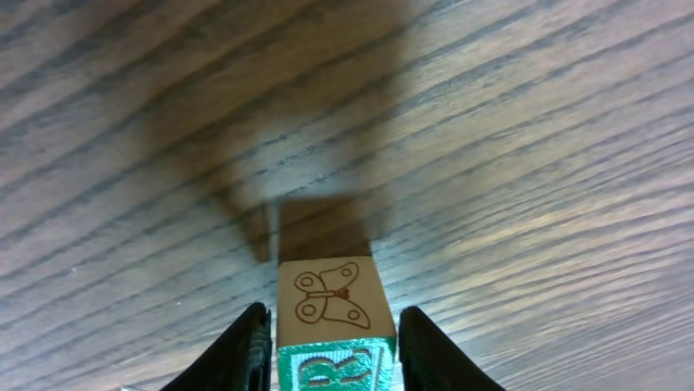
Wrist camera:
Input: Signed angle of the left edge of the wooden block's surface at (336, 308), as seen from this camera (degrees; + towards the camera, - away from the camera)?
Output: 2
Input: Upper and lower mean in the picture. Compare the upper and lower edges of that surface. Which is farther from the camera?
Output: upper
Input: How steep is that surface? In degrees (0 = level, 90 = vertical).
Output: 84 deg
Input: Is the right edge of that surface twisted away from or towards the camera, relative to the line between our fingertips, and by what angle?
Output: 2 deg away
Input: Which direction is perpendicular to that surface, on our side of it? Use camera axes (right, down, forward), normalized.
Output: (0.05, -0.81, -0.59)
